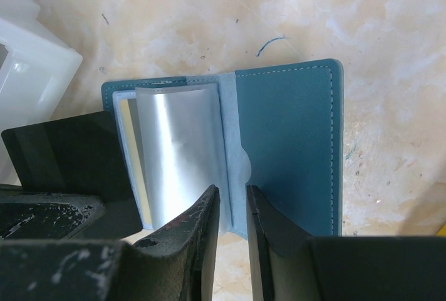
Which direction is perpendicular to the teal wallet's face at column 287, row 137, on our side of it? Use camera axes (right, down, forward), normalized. (-0.77, 0.22, -0.60)
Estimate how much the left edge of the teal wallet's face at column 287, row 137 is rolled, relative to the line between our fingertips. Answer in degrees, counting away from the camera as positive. 48
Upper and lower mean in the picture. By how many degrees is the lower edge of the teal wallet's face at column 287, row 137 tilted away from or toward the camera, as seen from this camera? 13° away from the camera.
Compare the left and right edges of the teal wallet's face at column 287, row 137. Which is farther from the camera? The left edge.
